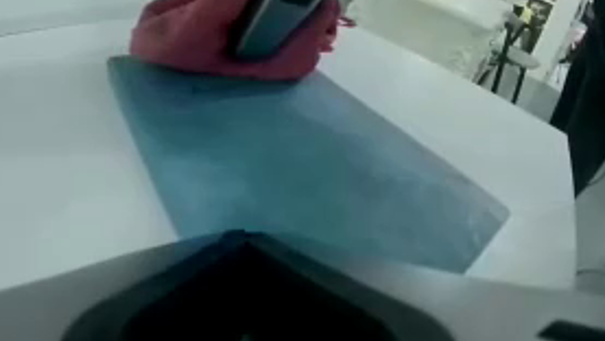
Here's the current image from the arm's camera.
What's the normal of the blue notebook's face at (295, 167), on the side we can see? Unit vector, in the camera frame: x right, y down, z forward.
[0.29, -0.67, -0.68]
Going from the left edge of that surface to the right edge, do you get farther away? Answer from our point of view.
yes
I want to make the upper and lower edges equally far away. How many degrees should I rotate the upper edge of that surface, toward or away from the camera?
turn it toward the camera by 45°
